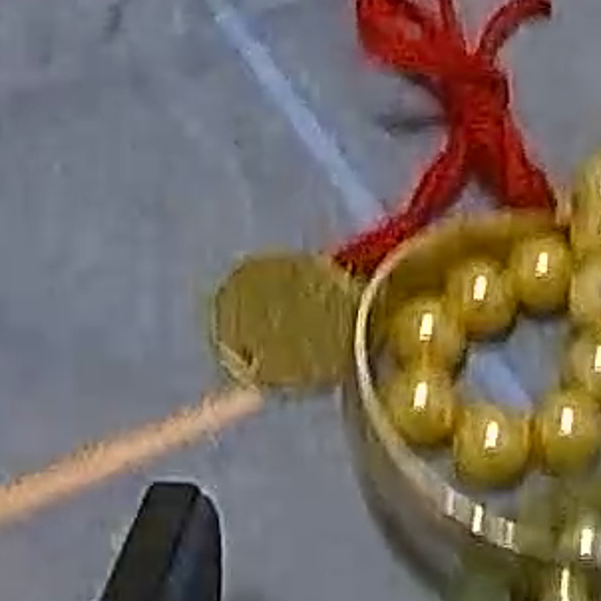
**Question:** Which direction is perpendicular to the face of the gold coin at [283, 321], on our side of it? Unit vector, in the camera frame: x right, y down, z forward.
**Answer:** x=0.16, y=-0.50, z=-0.85

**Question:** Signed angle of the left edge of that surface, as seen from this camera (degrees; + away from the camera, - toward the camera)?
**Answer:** -10

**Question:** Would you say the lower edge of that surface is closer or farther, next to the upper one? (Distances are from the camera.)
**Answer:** Closer.

